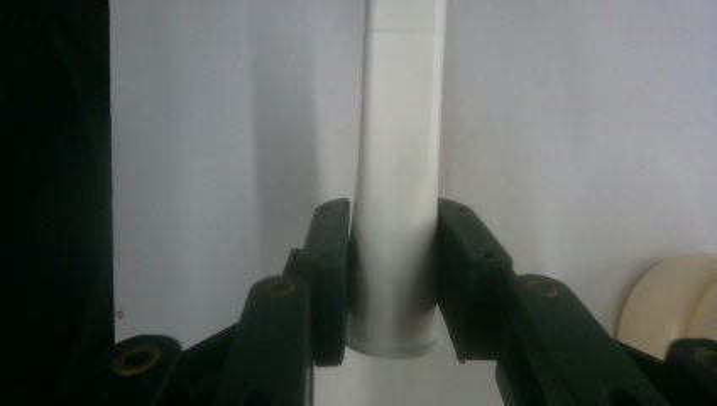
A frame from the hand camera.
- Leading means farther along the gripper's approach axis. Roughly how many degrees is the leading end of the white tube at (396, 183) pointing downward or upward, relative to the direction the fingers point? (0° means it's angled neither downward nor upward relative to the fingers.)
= Upward by 72°
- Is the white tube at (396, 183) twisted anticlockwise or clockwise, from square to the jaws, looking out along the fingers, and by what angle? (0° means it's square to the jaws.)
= Clockwise by 4°
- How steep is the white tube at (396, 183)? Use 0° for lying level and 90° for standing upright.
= 5°
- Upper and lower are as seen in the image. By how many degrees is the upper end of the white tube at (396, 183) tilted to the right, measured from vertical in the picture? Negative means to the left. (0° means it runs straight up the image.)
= 4
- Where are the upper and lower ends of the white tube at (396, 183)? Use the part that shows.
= (407, 0) and (384, 356)
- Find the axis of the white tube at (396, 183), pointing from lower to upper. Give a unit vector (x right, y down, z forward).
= (0.06, -1.00, 0.00)
